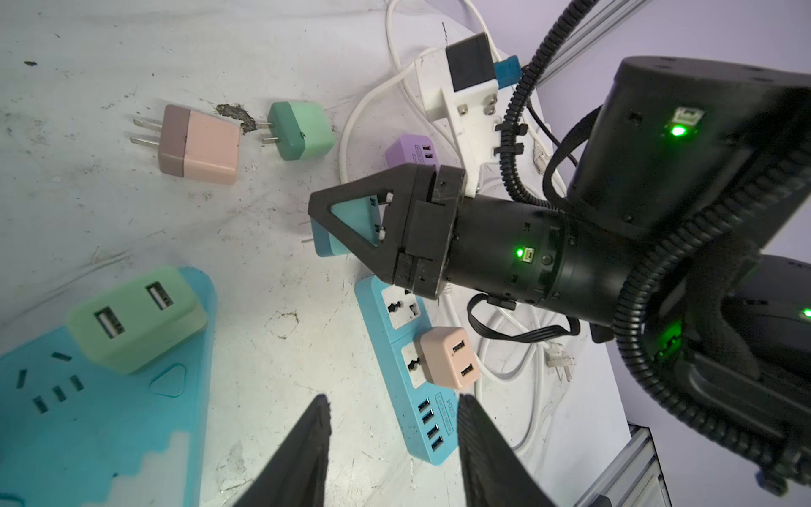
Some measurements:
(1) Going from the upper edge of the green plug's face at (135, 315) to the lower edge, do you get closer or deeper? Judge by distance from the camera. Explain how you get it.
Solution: Normal (right, down, forward): x=0.48, y=-0.38, z=-0.79
Result: Closer.
